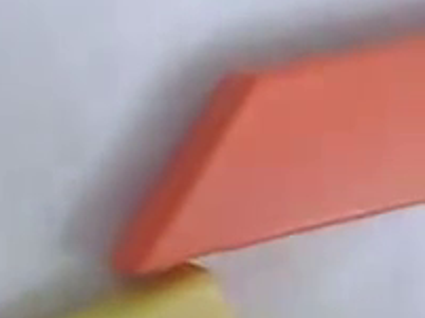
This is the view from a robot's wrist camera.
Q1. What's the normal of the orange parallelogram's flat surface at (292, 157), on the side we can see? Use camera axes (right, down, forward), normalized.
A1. [0.49, 0.02, -0.87]

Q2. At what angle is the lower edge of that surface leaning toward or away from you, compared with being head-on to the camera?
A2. 1 degree away

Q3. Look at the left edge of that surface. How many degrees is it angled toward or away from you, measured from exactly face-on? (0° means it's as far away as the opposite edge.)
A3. 33 degrees toward

